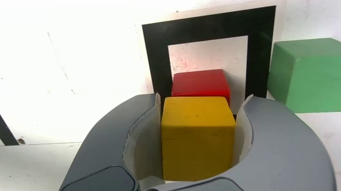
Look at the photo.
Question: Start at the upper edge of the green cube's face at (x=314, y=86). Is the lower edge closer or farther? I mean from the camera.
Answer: Farther.

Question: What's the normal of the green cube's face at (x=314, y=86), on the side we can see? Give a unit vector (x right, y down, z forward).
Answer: (-0.09, 0.43, -0.90)

